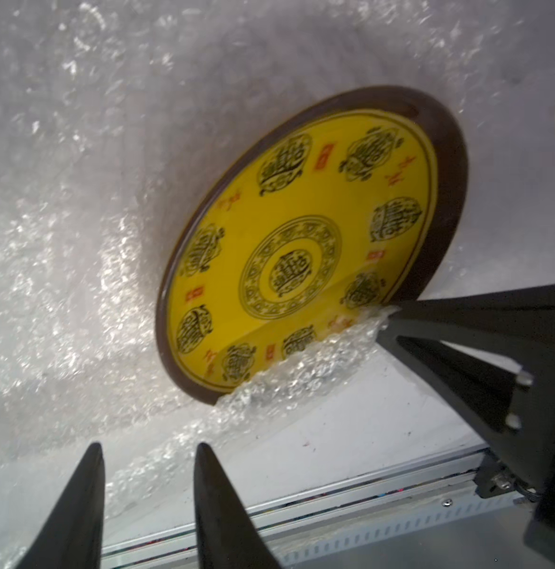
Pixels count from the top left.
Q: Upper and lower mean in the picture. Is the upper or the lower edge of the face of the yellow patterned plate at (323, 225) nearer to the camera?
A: The upper edge.
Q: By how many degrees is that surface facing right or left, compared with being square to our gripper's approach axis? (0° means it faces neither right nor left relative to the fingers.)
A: 10 degrees right.
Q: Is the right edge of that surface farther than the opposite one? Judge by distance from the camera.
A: Yes.
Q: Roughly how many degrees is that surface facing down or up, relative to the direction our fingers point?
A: 6 degrees down.
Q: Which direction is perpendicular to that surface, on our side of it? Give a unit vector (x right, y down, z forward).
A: x=0.45, y=0.54, z=-0.70
